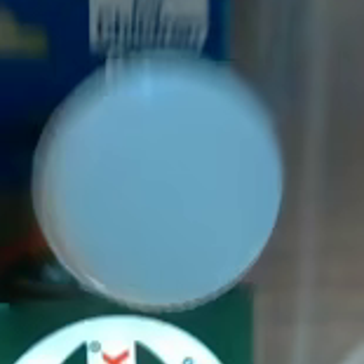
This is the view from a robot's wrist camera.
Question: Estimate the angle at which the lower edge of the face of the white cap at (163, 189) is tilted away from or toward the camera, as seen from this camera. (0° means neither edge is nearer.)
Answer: 1 degree away from the camera

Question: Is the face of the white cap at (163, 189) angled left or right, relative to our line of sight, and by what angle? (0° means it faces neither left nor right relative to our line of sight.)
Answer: 9 degrees right

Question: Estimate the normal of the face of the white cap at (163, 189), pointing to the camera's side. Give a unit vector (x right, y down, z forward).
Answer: x=0.17, y=0.01, z=-0.98

